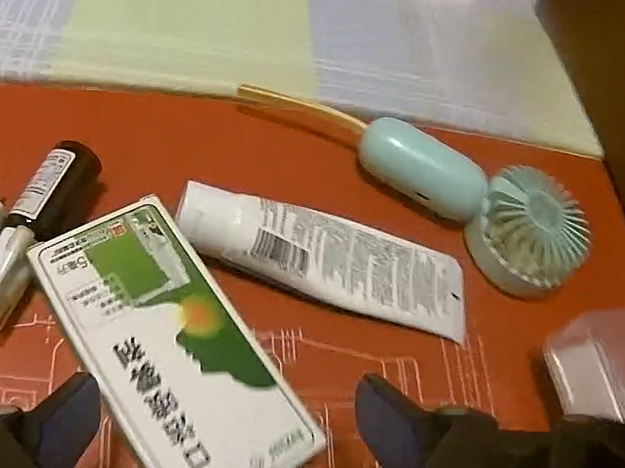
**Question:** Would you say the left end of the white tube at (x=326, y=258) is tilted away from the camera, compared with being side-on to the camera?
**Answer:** no

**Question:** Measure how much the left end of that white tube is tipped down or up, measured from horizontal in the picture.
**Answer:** 19° up

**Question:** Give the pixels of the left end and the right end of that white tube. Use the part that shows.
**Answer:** (x=177, y=208) and (x=474, y=308)

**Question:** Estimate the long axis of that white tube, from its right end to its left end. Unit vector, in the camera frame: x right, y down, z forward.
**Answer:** [-0.88, -0.30, -0.38]

